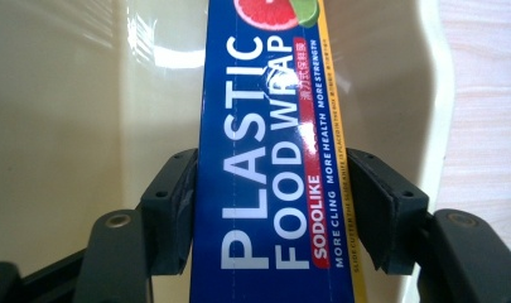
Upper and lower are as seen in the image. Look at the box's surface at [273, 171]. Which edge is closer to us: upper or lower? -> Lower.
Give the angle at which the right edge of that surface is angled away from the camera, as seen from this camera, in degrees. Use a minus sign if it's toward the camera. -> 8
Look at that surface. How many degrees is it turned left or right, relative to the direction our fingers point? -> Right by 2 degrees.
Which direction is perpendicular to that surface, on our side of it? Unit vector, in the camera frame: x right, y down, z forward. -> (0.06, -0.34, -0.94)
